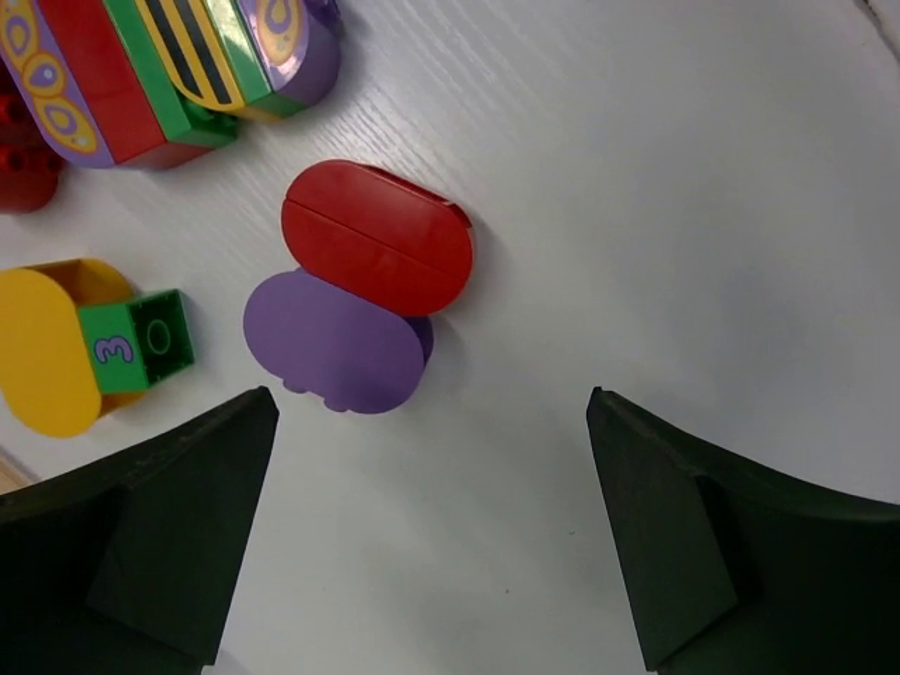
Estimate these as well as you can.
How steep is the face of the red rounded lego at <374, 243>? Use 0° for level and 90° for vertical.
4°

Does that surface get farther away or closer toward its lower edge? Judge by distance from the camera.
Farther away

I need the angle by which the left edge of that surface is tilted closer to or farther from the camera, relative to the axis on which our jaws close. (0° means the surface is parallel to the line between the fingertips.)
Farther from the camera by 4°

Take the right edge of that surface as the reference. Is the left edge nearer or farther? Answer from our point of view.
Farther

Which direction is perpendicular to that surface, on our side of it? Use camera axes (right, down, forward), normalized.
(-0.08, 0.32, -0.94)

